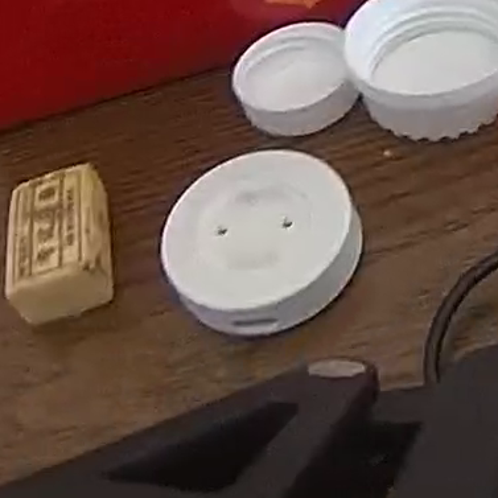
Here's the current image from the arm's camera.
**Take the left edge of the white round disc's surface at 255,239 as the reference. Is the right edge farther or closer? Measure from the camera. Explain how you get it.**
Normal (right, down, forward): x=-0.30, y=-0.60, z=-0.74
Result: closer

